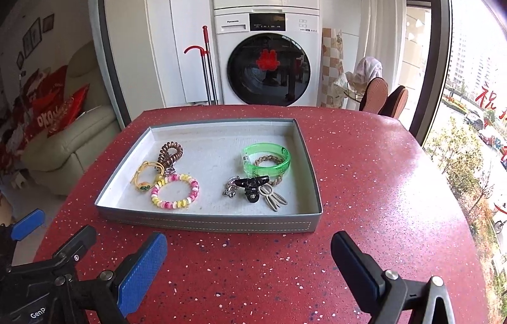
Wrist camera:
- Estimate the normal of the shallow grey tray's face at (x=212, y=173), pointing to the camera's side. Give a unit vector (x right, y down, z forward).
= (-0.04, -0.77, -0.63)
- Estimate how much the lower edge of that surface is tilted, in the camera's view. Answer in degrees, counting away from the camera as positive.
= -48
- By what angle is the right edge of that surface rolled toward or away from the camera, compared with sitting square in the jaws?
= Toward by 4°.
